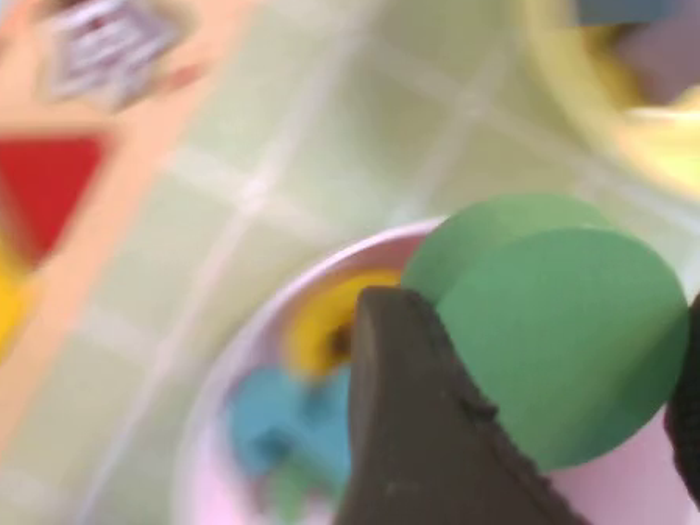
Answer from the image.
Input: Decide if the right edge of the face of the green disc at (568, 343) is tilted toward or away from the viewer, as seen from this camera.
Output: away
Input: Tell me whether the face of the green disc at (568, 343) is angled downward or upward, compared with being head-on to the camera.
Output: down
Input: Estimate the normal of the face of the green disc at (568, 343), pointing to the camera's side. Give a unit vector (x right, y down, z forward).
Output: x=0.19, y=0.37, z=-0.91
